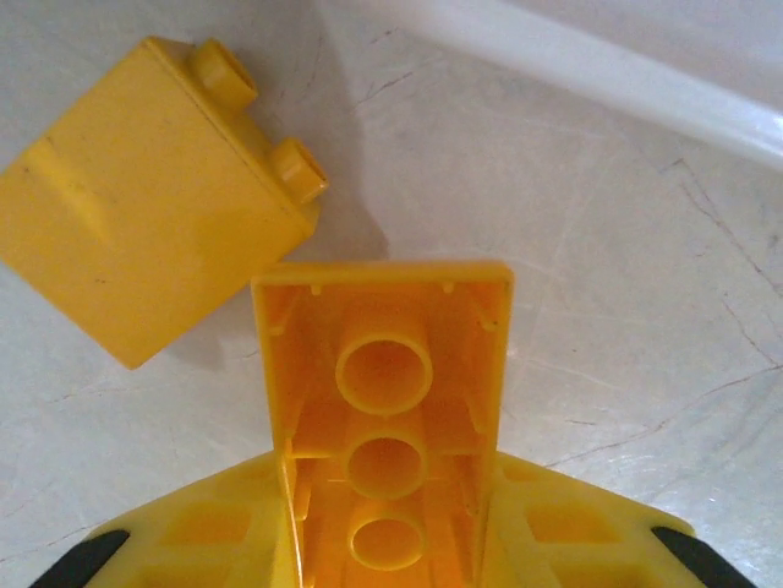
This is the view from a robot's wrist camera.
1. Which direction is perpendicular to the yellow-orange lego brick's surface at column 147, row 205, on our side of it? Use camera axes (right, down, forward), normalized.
[0.06, 0.39, -0.92]
